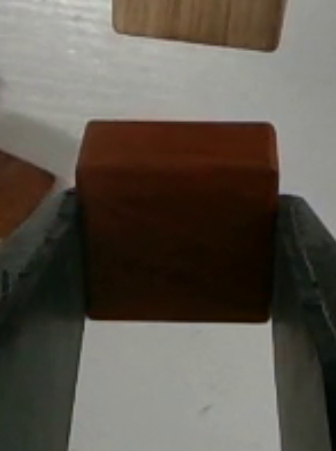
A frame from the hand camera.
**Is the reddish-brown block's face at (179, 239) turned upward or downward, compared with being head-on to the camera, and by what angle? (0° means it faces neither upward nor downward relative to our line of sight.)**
31° downward

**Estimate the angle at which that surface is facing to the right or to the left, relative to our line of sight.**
5° to the left

